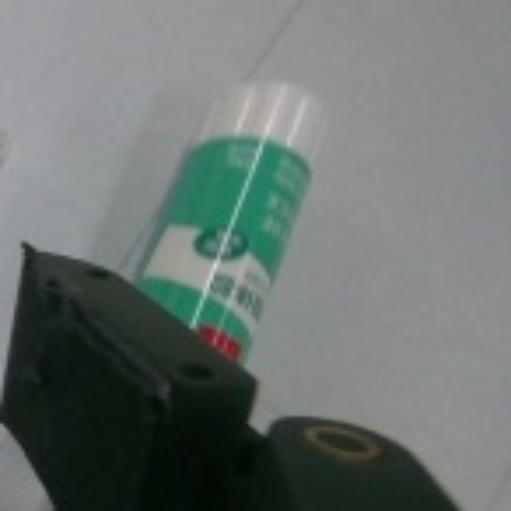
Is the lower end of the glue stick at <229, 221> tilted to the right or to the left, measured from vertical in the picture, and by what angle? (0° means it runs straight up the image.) 19 degrees left.
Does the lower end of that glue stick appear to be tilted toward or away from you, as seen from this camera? Toward.
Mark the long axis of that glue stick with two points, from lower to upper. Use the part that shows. <186, 346> and <278, 84>
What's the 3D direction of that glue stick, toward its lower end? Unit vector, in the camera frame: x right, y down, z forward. (-0.22, 0.84, -0.50)
